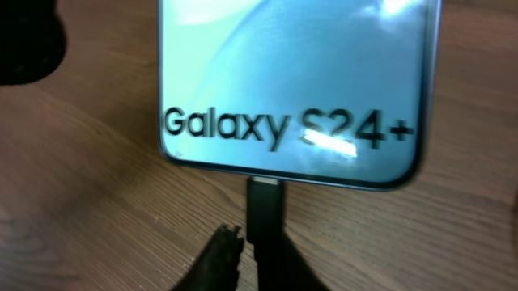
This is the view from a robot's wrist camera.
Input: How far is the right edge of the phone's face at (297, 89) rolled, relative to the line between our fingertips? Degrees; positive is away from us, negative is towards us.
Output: -24
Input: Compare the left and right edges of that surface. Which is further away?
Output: left
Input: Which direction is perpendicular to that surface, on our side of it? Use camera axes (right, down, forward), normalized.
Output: x=-0.41, y=0.11, z=-0.91
